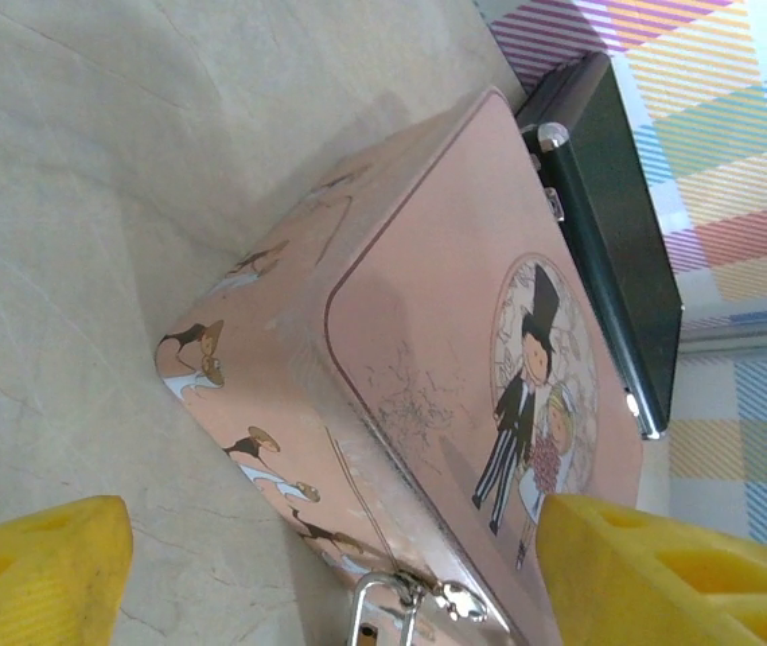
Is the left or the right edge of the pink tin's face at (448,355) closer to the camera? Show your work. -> Normal (right, down, forward): (0.78, -0.13, -0.61)
Result: The left edge
